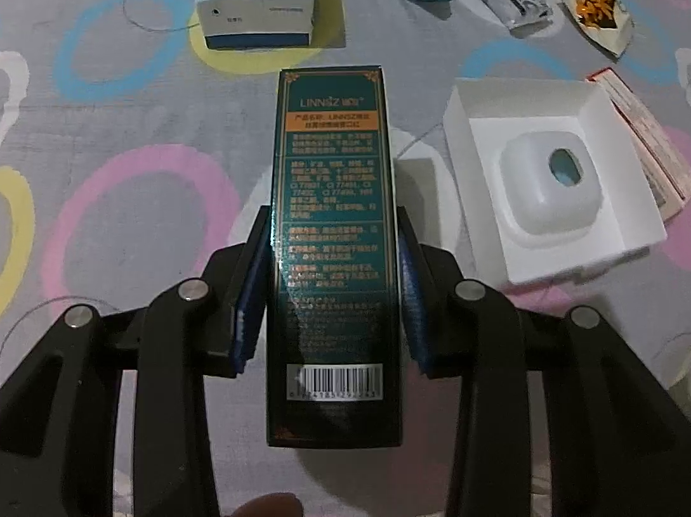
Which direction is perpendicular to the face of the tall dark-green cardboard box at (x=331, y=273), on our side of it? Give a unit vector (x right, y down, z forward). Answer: x=-0.02, y=-0.16, z=-0.99
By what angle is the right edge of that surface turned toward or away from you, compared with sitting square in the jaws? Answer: Toward by 4 degrees
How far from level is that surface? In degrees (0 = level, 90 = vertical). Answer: 5 degrees
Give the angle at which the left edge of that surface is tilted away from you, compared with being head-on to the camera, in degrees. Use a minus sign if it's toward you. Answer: 3
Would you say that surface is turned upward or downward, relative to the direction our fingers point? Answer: Up
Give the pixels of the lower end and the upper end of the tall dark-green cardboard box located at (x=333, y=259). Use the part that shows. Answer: (x=334, y=449) and (x=333, y=65)
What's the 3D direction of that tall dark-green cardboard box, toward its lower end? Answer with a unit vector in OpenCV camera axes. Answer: x=0.01, y=0.99, z=-0.17
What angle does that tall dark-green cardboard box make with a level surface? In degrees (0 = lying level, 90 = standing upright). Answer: 1 degree
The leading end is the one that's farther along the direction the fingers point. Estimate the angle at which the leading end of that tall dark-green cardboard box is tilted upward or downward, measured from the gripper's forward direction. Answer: Up by 44 degrees
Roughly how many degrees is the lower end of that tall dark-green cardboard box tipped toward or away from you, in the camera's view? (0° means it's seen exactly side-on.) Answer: Toward by 12 degrees
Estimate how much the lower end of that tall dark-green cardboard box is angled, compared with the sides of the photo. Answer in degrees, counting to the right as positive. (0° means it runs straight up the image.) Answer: 0
